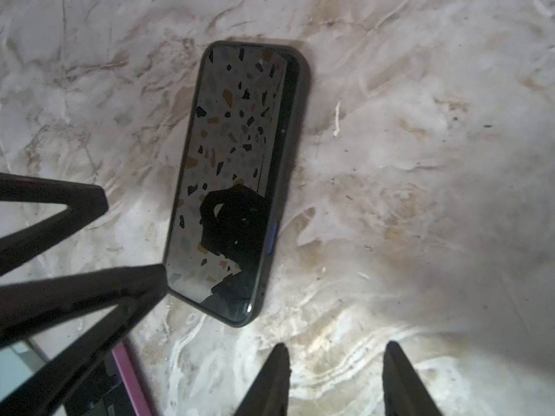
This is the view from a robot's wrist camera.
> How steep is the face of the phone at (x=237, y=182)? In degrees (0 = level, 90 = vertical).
2°
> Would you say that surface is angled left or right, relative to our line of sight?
Left
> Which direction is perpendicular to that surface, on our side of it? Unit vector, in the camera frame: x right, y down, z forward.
[-0.54, 0.02, -0.84]
